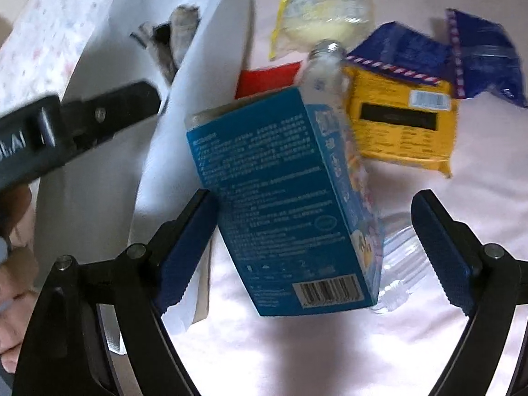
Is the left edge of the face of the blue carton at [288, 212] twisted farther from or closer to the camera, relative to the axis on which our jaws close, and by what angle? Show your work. Normal (right, down, forward): x=-0.43, y=0.31, z=-0.85
Line between the fingertips: x=0.99, y=0.03, z=-0.16
Result: farther by 17 degrees
